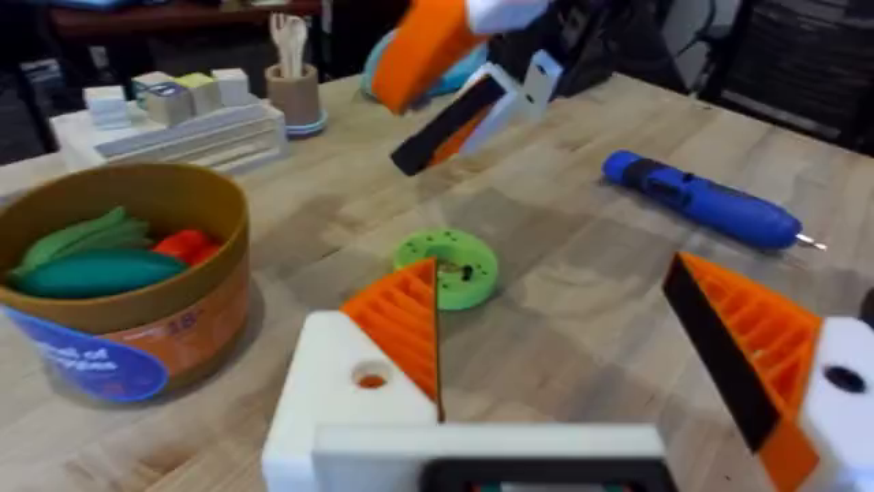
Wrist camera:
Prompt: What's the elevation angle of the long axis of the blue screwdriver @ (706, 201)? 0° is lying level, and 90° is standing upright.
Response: 1°

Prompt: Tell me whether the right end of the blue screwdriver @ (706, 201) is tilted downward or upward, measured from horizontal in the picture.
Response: downward

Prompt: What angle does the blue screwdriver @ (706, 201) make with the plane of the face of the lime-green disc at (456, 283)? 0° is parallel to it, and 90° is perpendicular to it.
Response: 2°

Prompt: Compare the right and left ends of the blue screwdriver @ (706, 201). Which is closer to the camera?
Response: the right end

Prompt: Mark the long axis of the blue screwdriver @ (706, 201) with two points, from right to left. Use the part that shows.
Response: (823, 252) and (606, 158)

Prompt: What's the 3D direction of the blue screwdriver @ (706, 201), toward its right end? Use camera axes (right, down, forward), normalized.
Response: [0.72, 0.47, -0.51]

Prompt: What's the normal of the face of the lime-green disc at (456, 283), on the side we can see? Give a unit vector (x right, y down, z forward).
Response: [0.10, -0.76, -0.64]

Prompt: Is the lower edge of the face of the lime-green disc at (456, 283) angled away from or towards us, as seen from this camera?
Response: towards us

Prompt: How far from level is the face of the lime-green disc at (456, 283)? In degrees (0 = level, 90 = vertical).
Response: 2°

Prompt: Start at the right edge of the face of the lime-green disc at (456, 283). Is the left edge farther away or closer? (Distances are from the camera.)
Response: closer

